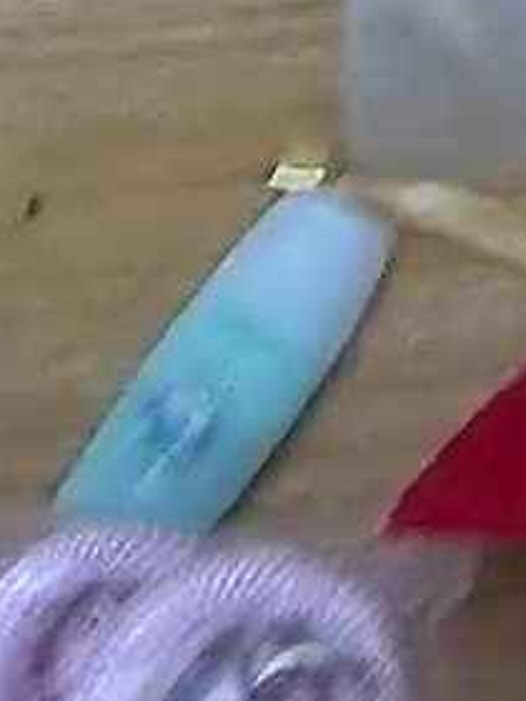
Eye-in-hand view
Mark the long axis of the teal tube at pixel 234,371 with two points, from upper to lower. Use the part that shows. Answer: 352,188 and 112,551
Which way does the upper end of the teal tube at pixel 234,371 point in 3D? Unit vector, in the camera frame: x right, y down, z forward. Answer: x=0.48, y=-0.78, z=0.41
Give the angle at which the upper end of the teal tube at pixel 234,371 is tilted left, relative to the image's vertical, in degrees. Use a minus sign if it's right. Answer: -33
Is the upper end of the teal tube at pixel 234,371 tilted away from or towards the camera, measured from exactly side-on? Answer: away
